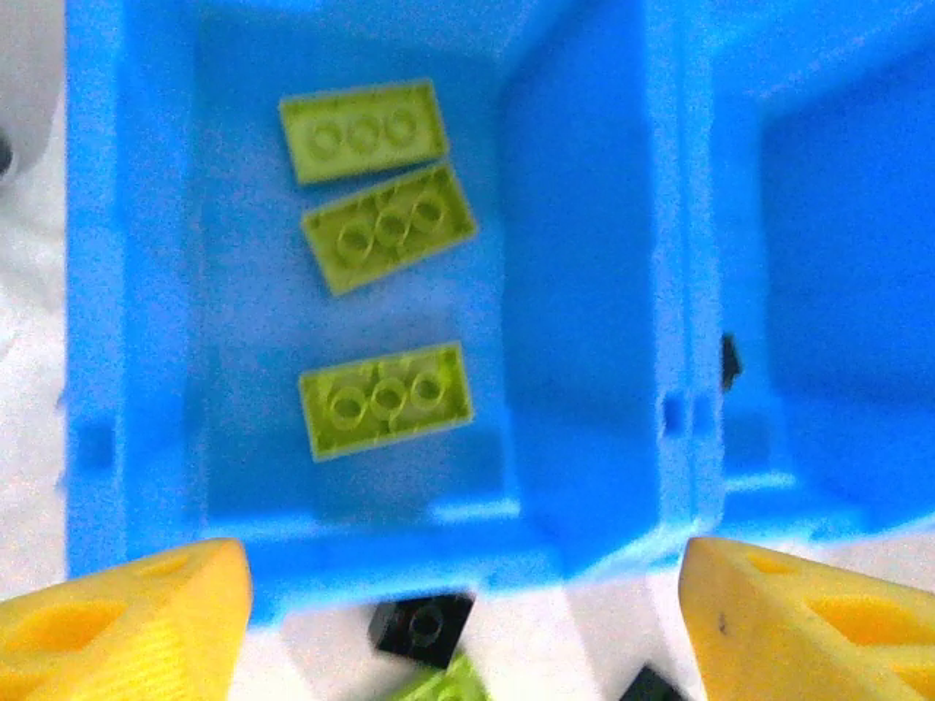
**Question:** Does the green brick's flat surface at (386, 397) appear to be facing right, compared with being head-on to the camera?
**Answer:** yes

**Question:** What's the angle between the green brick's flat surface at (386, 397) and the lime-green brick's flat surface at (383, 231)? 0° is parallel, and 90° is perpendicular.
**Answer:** 2 degrees

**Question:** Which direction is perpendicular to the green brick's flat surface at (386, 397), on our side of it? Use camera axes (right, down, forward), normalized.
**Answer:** x=0.29, y=-0.03, z=-0.96

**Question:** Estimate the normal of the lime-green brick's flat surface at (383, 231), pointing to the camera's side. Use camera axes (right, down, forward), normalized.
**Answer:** x=0.32, y=-0.01, z=-0.95

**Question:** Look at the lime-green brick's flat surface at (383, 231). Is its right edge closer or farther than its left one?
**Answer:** farther

